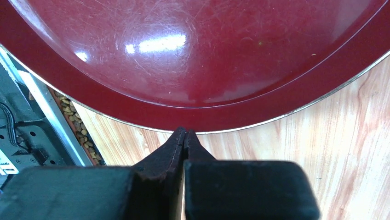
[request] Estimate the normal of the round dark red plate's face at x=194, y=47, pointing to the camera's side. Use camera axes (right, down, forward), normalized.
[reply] x=-0.10, y=0.48, z=-0.87
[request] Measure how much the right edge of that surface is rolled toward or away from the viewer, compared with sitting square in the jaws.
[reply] 6 deg toward the viewer
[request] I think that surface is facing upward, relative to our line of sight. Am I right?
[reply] no
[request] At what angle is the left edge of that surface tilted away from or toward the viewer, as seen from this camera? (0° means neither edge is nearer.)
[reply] 6 deg away from the viewer
